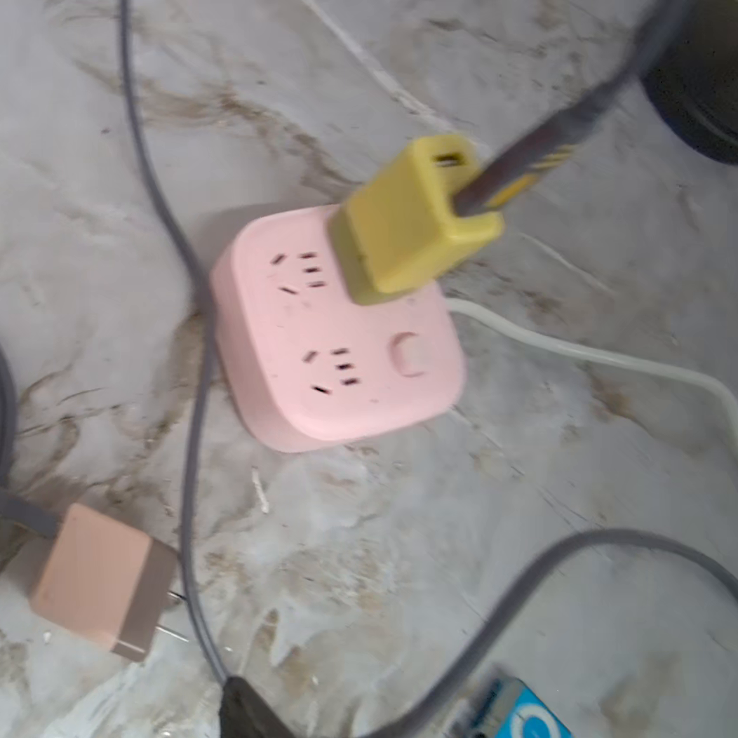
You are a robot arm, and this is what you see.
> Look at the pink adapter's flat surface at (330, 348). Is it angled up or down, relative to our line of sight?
up
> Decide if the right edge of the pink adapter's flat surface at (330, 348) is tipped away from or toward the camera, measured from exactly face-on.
away from the camera
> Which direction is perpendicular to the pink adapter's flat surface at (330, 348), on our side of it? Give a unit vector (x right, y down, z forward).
(0.63, -0.33, -0.70)
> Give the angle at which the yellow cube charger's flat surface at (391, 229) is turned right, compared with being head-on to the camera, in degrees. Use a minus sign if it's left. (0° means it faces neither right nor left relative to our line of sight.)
-42
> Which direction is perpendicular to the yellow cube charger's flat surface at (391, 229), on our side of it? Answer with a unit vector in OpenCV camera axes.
(-0.68, 0.15, -0.71)
